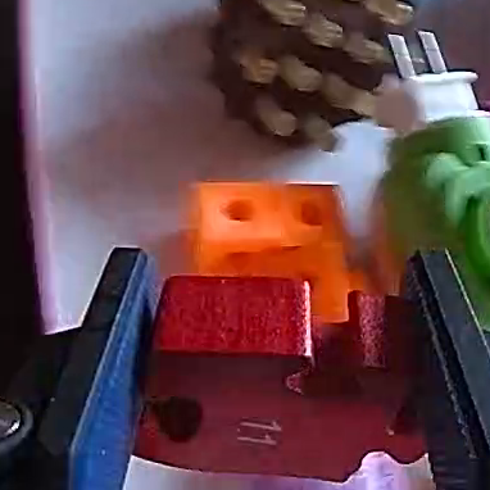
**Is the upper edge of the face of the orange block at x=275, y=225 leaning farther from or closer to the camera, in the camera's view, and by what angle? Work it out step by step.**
Normal (right, down, forward): [0.18, -0.51, -0.84]
Result: 33 degrees farther from the camera

